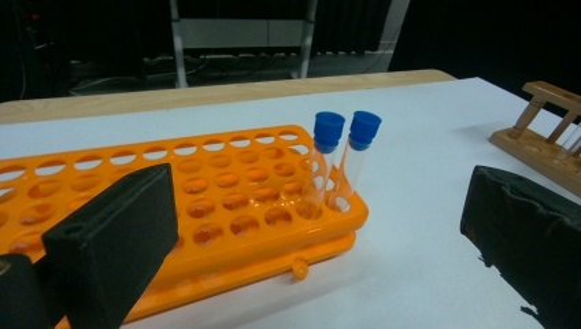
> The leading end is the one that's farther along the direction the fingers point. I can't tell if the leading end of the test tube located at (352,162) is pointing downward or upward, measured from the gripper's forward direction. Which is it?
down
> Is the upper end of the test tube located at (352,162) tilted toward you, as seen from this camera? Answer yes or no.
yes
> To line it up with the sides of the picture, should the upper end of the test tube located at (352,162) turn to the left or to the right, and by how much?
turn it 18 degrees left
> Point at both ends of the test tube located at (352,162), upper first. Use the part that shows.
(368,112) and (336,210)
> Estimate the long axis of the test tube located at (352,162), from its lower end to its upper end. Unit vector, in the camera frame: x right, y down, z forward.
(0.11, -0.75, -0.65)
